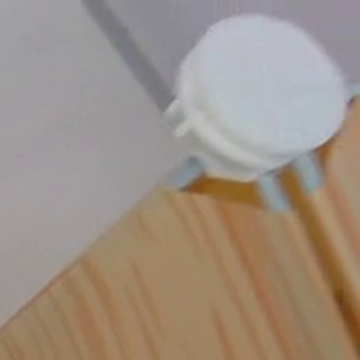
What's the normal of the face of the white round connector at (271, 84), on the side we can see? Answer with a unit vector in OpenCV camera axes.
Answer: x=0.51, y=-0.55, z=-0.66
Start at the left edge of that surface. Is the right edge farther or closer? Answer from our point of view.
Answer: farther
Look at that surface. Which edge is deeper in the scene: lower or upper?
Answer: upper
